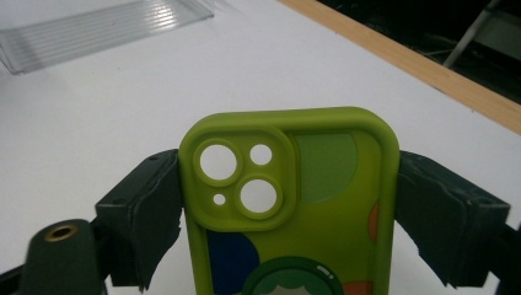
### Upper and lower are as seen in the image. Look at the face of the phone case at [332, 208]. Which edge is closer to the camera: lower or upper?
The upper edge

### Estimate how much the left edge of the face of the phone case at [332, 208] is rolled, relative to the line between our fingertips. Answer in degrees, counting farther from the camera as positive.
3

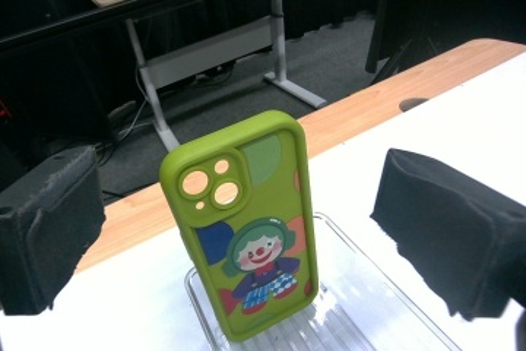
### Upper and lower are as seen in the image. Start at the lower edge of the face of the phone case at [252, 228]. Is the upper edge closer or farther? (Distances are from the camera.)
Closer

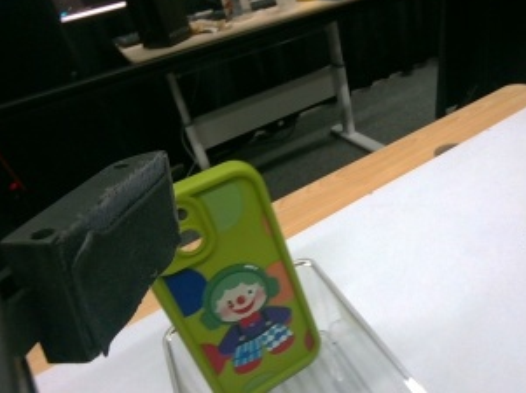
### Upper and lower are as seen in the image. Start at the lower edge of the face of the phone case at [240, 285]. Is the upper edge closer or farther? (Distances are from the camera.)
Closer

